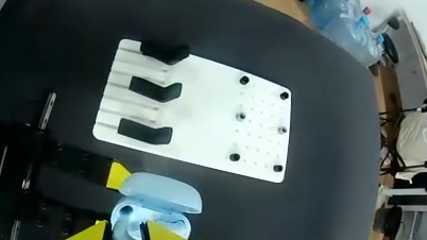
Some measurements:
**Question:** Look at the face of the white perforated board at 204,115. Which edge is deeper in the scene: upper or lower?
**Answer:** upper

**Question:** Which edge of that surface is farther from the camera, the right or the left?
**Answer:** right

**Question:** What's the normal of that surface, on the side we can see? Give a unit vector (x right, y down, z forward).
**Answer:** [0.34, -0.22, -0.91]

